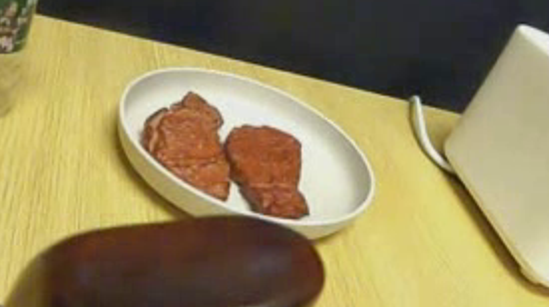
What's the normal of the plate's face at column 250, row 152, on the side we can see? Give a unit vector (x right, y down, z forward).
[0.40, -0.75, -0.52]
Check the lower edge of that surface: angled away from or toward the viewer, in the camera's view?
toward
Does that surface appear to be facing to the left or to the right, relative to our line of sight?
right
